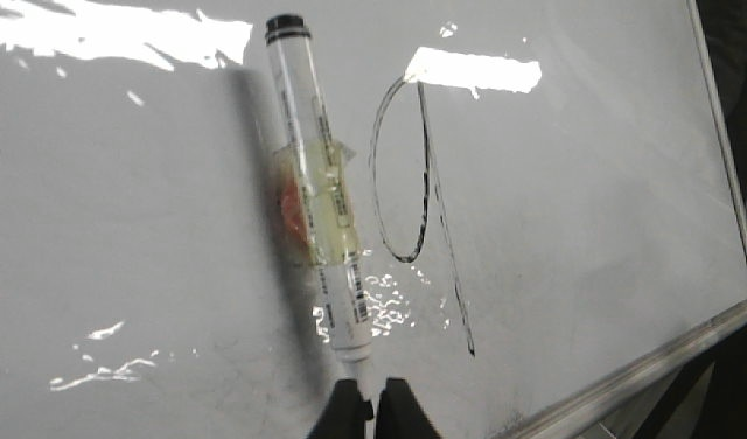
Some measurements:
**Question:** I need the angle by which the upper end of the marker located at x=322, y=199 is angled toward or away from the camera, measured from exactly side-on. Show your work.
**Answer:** Ends: upper x=281, y=15; lower x=360, y=368
Axis, lower to upper (right, down, forward): x=-0.22, y=-0.97, z=0.07
Result: 8° away from the camera

